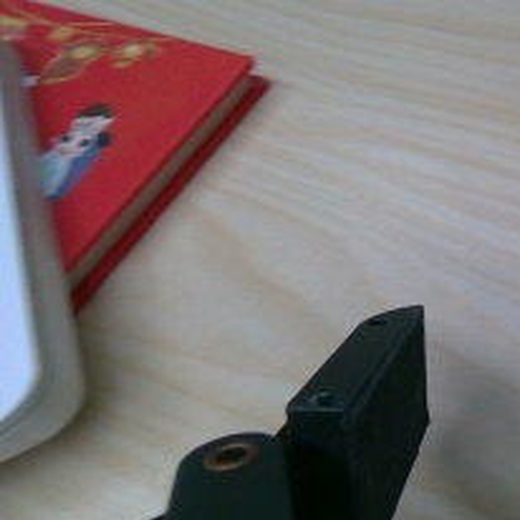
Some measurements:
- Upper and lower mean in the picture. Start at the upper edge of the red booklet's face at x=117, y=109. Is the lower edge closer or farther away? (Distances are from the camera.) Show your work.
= Normal (right, down, forward): [-0.41, -0.52, -0.75]
Result: closer
